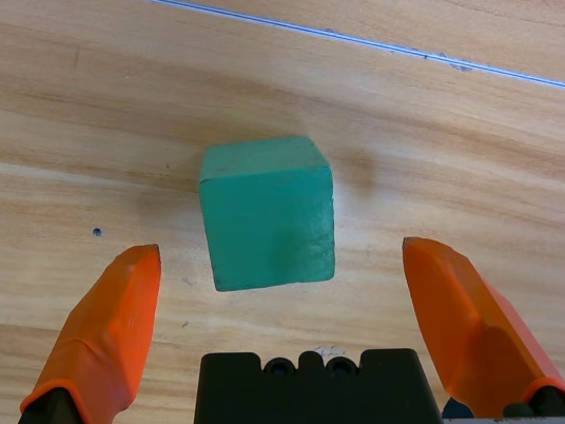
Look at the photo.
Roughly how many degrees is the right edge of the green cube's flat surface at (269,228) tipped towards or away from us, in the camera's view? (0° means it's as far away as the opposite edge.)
6 degrees away from us

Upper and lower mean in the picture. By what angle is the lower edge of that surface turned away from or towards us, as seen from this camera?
24 degrees away from us

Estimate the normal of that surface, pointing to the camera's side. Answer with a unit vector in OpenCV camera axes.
x=0.12, y=0.36, z=-0.92

